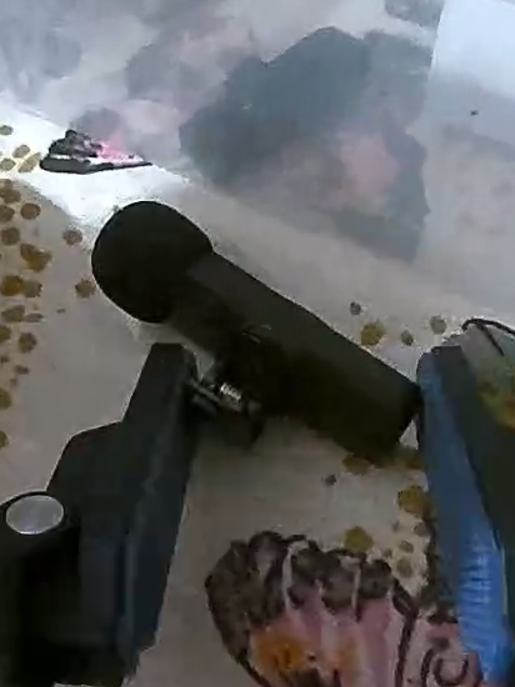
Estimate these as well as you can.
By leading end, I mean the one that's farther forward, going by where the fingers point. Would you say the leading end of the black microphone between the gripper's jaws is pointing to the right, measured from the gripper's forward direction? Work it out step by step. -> Ends: left [102, 227]; right [405, 434]
Axis, right to left (right, down, forward): [-0.79, -0.55, 0.28]
Fingers: [0.05, -0.45, 0.89]
Result: No
